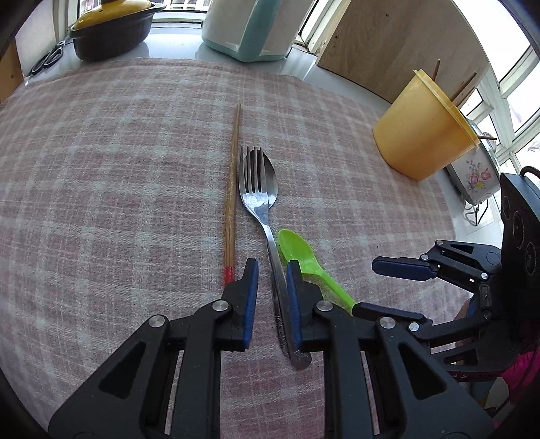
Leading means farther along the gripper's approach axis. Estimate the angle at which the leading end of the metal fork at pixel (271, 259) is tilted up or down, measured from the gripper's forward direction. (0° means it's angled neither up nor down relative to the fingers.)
56° up
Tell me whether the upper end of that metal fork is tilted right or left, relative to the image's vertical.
Left
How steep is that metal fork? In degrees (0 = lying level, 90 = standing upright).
2°
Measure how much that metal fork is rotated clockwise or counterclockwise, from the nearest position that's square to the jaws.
15° counterclockwise
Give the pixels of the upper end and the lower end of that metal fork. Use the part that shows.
(246, 145) and (298, 370)
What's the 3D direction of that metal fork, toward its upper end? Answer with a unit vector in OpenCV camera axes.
x=-0.22, y=-0.94, z=0.28
